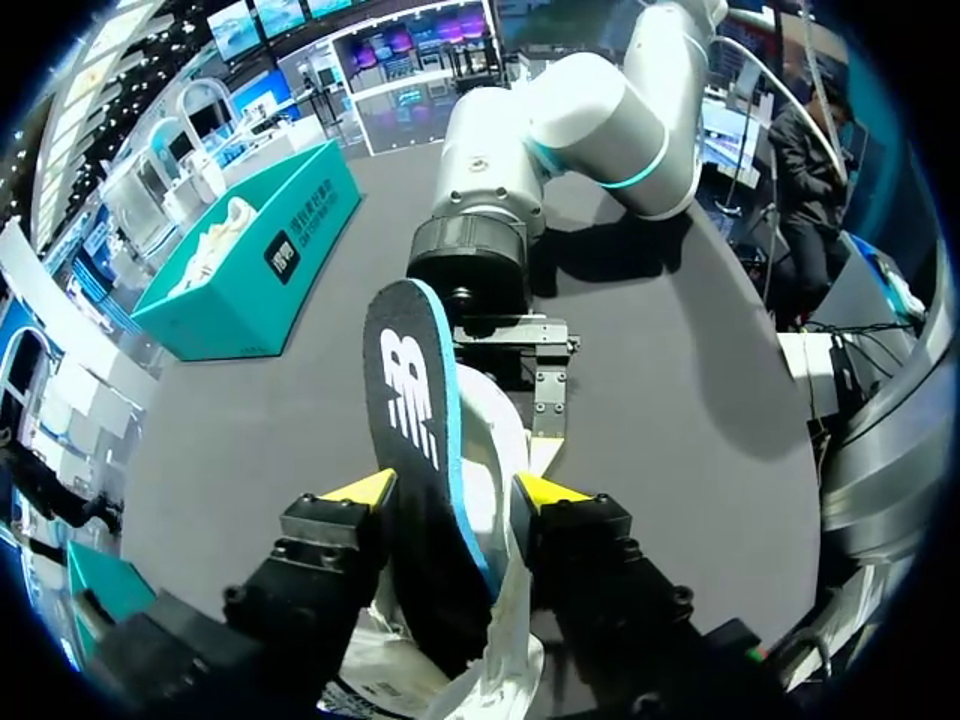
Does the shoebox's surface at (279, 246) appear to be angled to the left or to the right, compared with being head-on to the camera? To the right.
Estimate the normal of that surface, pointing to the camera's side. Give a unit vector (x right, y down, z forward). [0.99, -0.02, -0.16]
